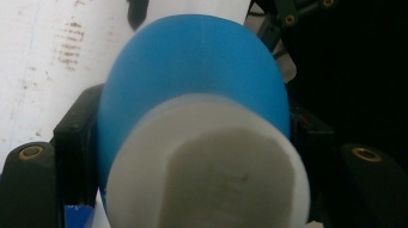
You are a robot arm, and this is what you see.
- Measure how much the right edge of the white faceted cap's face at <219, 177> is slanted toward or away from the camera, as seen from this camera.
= Away by 15 deg.
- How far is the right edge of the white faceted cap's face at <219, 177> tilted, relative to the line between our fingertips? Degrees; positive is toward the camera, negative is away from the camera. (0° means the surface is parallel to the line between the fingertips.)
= -1
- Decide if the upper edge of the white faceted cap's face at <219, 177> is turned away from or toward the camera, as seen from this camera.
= Toward.
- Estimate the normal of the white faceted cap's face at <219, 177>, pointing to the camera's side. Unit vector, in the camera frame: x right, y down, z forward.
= (0.20, 0.15, -0.97)
